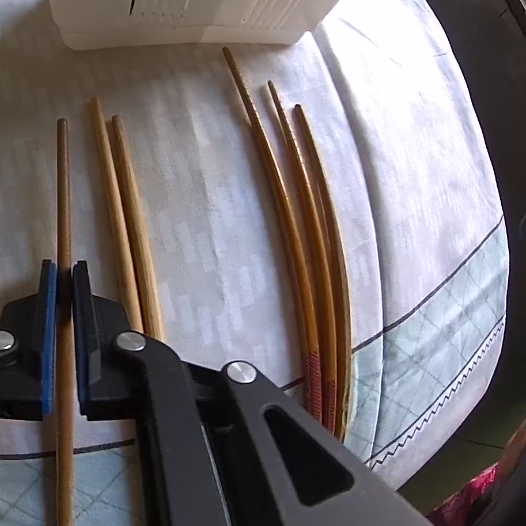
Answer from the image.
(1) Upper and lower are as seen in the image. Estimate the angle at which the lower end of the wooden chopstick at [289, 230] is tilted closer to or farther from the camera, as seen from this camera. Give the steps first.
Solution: Ends: lower [313, 422]; upper [223, 47]
Axis, upper to lower (right, down, forward): x=0.25, y=0.96, z=0.10
Result: 3 degrees farther
